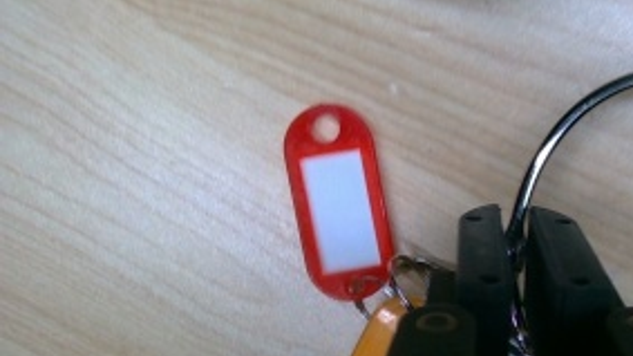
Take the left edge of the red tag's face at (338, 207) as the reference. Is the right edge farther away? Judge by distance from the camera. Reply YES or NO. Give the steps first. Normal (right, down, forward): x=-0.22, y=-0.02, z=-0.97
Result: NO
